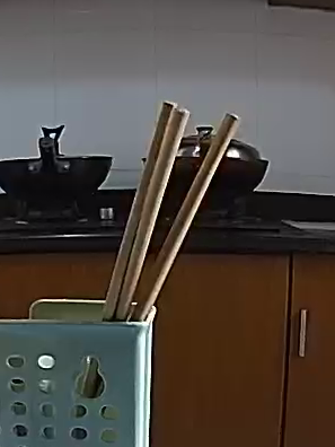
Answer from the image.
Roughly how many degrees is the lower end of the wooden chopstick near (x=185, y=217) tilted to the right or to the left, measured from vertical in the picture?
24 deg left

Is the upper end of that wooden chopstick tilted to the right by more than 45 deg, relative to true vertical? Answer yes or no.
no

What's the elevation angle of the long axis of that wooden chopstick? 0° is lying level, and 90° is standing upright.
66 deg

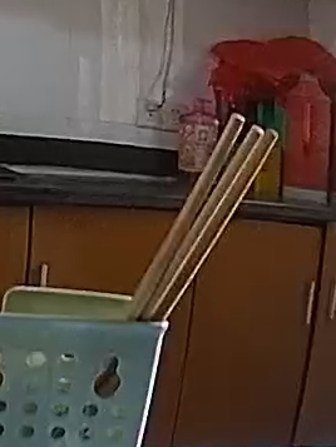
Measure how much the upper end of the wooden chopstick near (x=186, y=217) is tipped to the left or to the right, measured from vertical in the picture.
29 deg right

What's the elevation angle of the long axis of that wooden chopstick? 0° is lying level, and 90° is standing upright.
66 deg

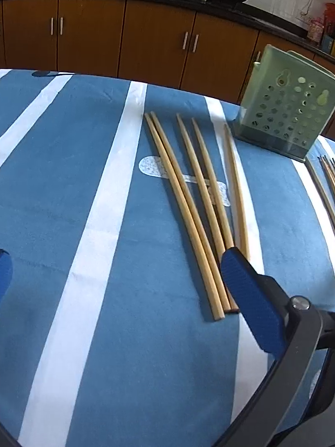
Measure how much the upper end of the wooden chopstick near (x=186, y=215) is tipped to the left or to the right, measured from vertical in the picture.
20 deg left

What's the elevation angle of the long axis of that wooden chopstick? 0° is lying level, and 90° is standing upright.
1 deg

